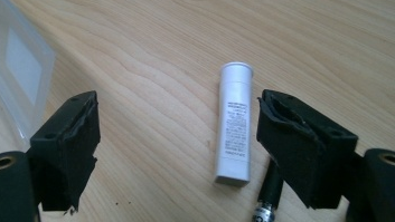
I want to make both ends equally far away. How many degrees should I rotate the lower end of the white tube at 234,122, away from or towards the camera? turn it 28 degrees away from the camera
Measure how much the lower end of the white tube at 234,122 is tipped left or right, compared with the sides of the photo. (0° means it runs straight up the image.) 2 degrees left
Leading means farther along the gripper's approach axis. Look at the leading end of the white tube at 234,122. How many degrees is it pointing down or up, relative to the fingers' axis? 40 degrees up
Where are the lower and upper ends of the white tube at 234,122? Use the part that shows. 232,186 and 236,62
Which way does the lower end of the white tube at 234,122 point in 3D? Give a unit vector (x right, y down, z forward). [-0.11, 0.88, -0.47]
